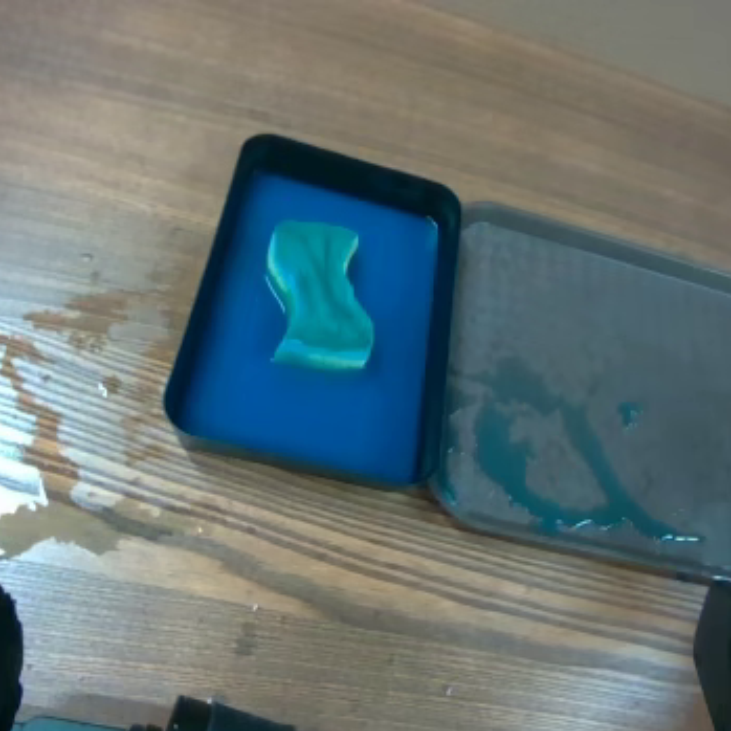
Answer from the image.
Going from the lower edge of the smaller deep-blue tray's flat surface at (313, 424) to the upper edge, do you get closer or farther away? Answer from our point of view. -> Farther away.
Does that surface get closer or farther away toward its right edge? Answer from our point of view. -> Farther away.
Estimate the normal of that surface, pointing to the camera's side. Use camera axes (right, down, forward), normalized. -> x=0.24, y=-0.44, z=-0.86
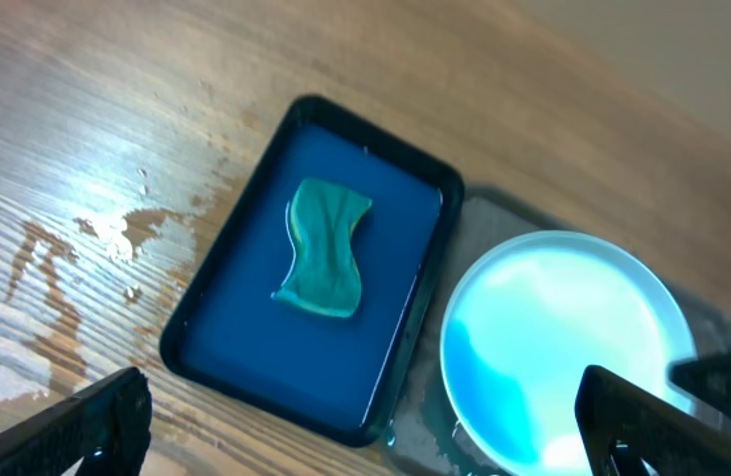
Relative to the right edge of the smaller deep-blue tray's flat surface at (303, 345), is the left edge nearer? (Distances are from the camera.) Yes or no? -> Yes.
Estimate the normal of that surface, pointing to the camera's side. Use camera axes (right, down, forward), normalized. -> x=0.28, y=-0.26, z=-0.92
